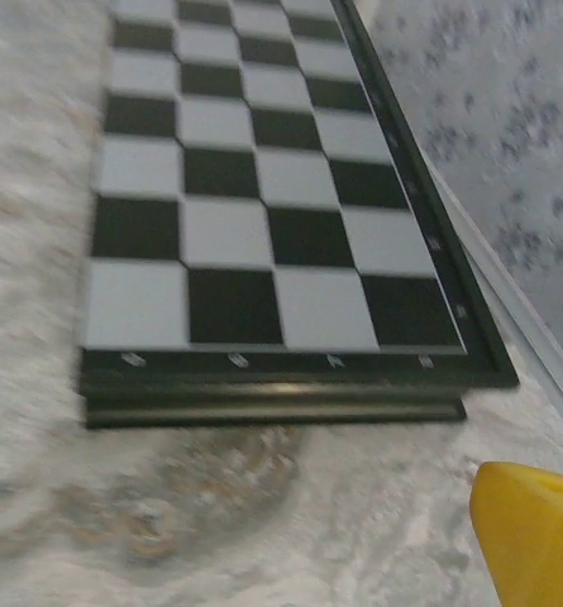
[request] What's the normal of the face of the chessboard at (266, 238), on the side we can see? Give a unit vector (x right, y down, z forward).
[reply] x=0.23, y=-0.55, z=-0.80
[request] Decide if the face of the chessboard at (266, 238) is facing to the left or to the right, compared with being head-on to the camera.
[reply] Right.
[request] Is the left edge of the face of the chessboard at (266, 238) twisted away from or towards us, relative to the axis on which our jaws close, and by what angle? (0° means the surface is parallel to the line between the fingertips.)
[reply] 8 degrees towards.
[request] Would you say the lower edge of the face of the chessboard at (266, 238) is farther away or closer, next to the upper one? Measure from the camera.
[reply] Closer.
